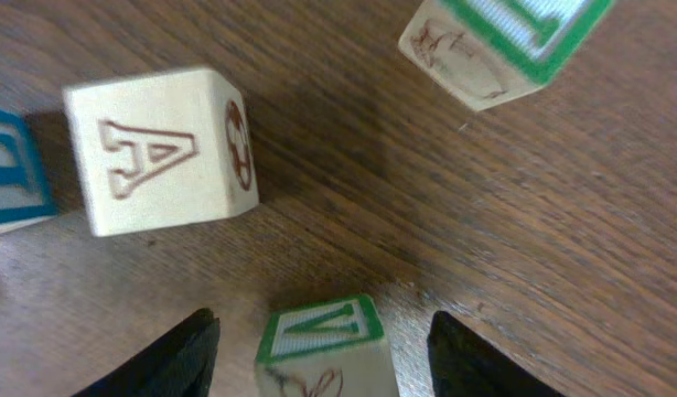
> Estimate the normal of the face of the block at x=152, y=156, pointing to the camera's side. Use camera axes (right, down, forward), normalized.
[0.05, 0.10, -0.99]
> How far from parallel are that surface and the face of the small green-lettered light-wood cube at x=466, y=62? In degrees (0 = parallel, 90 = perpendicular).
89°
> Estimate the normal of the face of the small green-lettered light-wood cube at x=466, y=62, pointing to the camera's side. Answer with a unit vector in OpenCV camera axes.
[-0.64, 0.77, 0.03]
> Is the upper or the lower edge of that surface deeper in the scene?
Lower
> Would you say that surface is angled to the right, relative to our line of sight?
No
